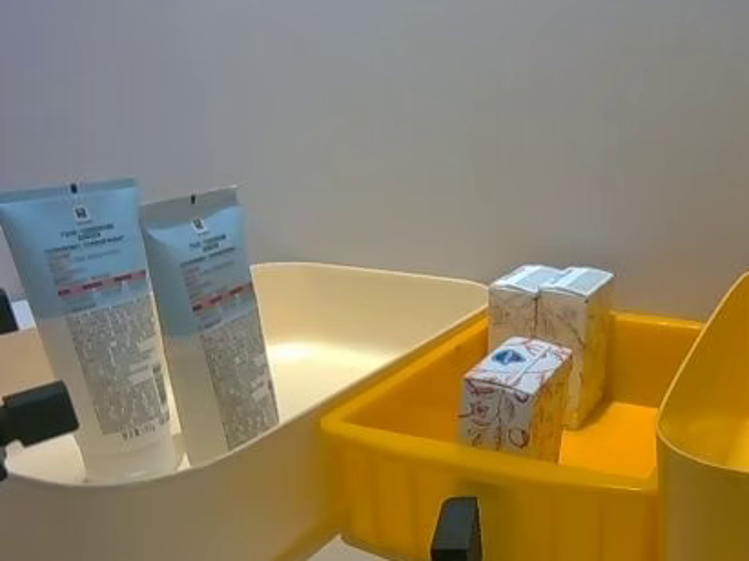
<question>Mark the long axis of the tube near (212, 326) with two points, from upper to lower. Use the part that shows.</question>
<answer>(190, 189) and (233, 457)</answer>
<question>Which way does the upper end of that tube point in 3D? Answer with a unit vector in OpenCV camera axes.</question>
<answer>[-0.09, -0.99, -0.08]</answer>
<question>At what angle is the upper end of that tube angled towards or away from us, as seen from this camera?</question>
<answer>towards us by 7°</answer>
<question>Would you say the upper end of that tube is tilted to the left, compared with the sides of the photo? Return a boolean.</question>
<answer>true</answer>
